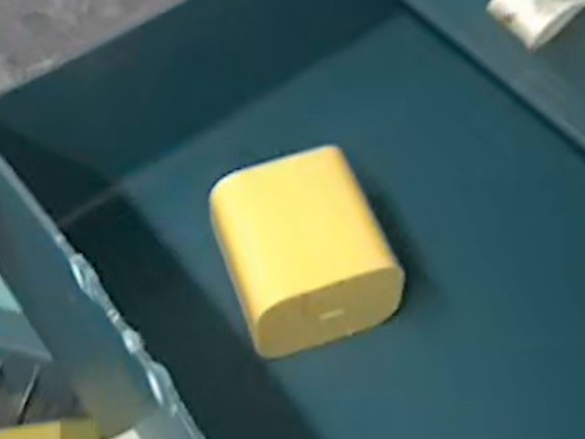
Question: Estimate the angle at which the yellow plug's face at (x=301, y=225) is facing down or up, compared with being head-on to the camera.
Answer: Up by 33 degrees.

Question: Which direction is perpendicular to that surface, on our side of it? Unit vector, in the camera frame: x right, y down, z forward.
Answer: (0.00, -0.55, -0.83)

